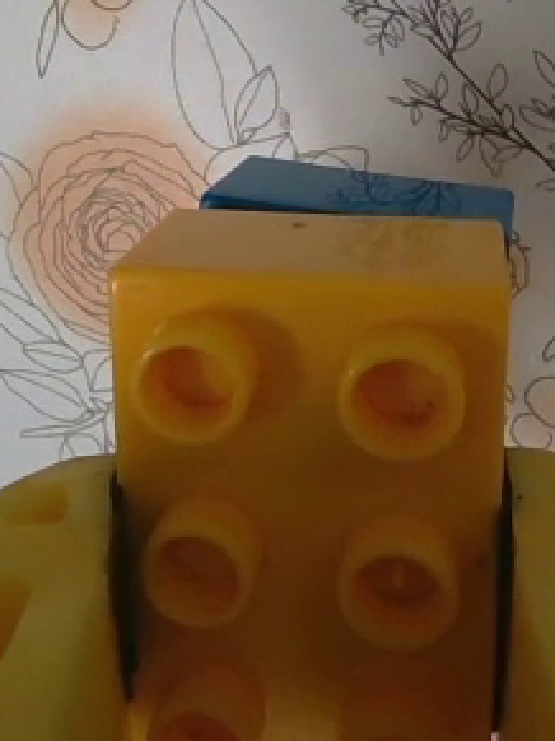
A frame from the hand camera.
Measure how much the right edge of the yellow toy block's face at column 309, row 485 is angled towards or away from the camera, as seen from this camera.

6° towards the camera.

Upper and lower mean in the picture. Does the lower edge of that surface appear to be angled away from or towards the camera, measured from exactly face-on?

Away from the camera.

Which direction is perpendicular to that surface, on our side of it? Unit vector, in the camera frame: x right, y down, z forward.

x=-0.13, y=0.35, z=-0.93

